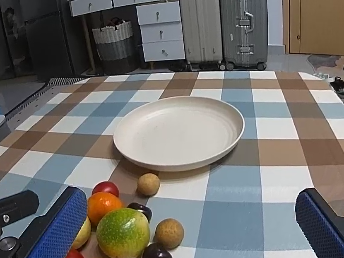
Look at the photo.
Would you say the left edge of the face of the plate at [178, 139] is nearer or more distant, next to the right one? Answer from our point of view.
more distant
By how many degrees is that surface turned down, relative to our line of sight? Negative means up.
-55
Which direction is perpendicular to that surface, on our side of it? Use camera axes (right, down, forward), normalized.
x=-0.11, y=-0.84, z=-0.53
